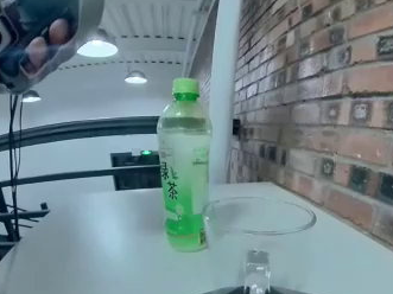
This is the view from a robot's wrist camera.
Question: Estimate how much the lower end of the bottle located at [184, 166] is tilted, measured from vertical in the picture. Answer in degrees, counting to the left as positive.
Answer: 1

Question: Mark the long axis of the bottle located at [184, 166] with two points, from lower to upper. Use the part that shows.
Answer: [187, 251] and [190, 78]

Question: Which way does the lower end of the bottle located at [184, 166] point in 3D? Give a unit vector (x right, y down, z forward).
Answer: [-0.05, 1.00, 0.02]

